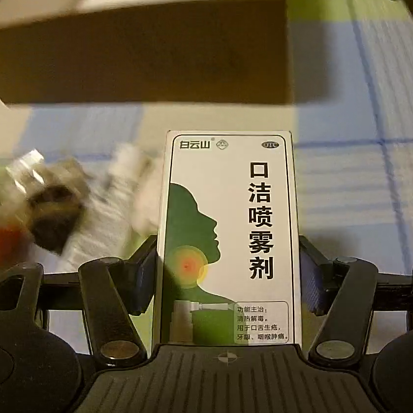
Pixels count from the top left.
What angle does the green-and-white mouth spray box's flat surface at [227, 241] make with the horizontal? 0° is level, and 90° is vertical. 8 degrees
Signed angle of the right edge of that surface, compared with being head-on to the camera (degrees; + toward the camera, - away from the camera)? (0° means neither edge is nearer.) 1
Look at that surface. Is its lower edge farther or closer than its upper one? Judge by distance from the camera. closer
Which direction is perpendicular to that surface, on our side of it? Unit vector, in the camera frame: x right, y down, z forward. x=-0.07, y=-0.35, z=-0.93
